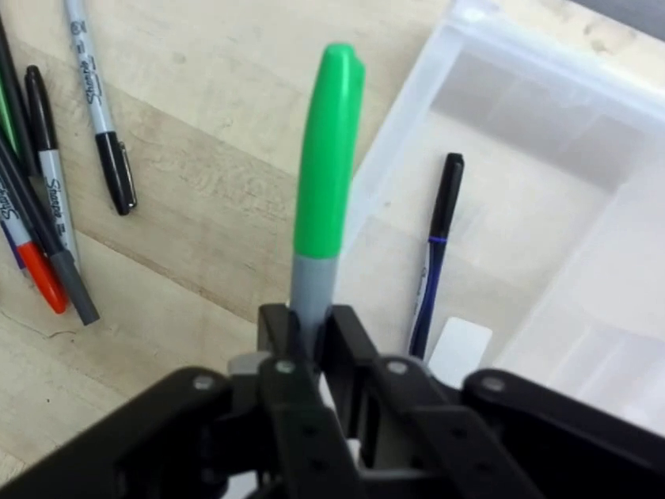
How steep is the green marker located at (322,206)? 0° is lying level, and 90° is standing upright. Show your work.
Ends: upper (342,44); lower (303,355)
Axis, lower to upper (right, down, forward): (0.12, -0.95, -0.29)
Up: (-0.03, 0.19, -0.98)
Result: 6 degrees

